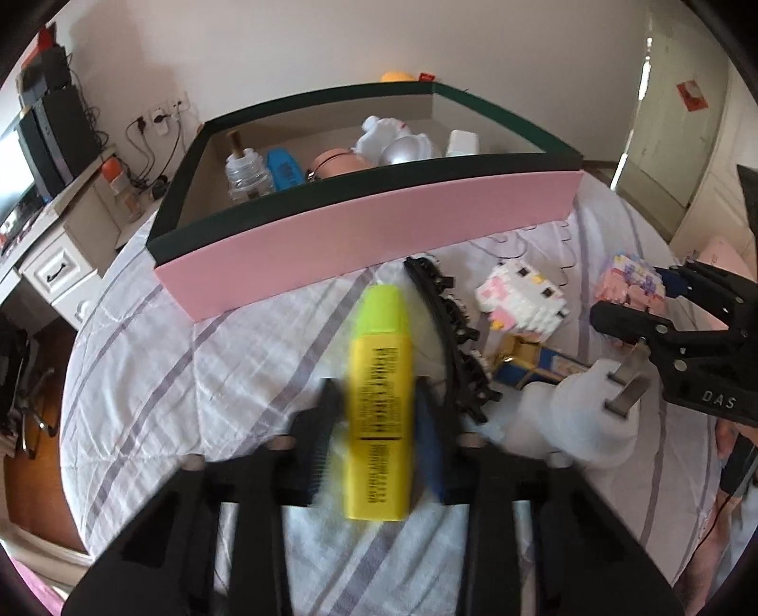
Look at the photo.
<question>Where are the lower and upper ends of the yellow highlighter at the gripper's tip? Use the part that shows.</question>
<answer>(378, 520) and (383, 285)</answer>
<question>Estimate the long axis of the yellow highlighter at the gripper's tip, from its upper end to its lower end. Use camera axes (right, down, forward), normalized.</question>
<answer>x=-0.02, y=0.85, z=-0.52</answer>
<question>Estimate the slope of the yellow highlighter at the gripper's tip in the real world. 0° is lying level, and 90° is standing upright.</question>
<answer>4 degrees.</answer>
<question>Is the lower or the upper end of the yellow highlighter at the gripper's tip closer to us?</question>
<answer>Lower.</answer>
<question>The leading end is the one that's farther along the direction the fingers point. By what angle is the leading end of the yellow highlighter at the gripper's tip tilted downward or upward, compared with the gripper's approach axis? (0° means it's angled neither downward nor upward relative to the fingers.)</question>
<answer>44 degrees up.</answer>
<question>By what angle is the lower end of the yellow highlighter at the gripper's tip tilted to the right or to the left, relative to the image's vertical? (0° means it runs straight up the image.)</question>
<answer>1 degree left.</answer>
